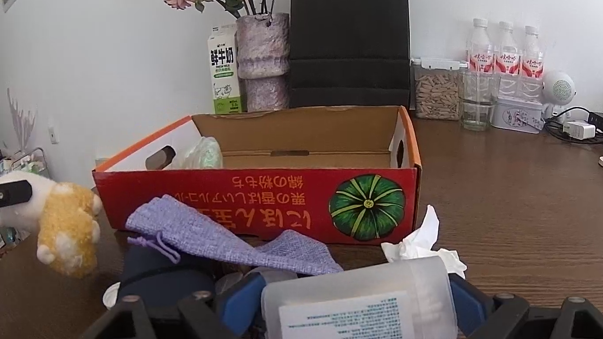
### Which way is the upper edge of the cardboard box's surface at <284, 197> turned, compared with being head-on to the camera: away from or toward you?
toward me

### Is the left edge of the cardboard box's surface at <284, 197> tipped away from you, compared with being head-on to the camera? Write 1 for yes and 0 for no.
1

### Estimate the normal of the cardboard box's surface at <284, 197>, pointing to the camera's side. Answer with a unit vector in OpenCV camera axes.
x=-0.21, y=0.42, z=-0.88

